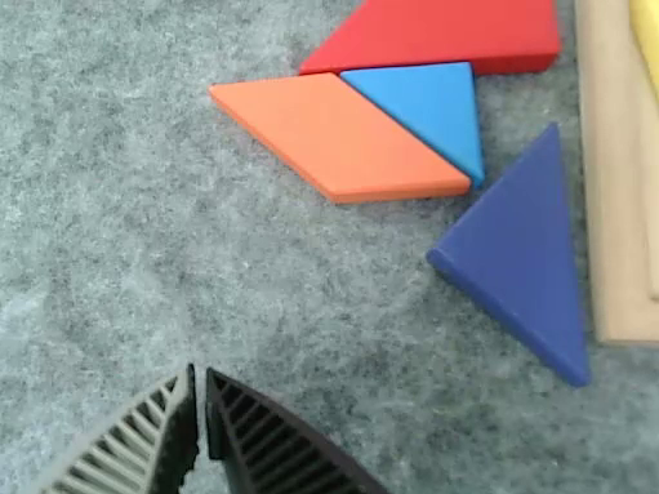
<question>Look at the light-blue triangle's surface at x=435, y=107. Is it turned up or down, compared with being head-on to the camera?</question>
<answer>Up</answer>
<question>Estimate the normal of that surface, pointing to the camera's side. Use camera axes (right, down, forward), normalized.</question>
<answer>x=0.03, y=-0.30, z=-0.95</answer>
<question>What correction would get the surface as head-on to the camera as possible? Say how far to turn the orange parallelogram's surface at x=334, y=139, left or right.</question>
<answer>Turn it 2° right</answer>
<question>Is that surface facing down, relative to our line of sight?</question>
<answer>No</answer>
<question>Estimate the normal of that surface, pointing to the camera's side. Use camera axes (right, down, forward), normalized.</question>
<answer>x=-0.03, y=-0.26, z=-0.97</answer>
